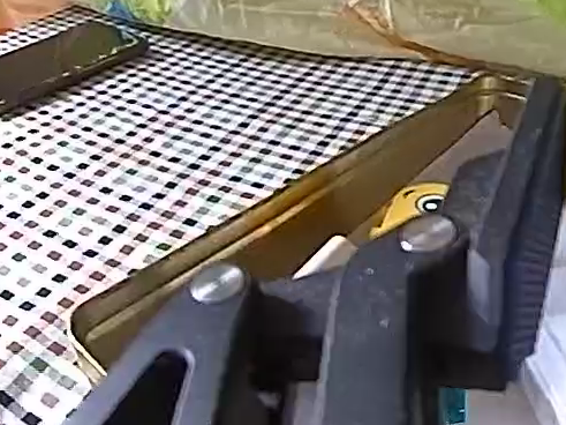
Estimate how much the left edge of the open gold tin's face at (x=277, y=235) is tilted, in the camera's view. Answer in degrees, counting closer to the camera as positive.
48

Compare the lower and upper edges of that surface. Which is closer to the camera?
upper

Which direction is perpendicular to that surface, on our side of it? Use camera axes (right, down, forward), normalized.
(0.72, 0.28, -0.64)

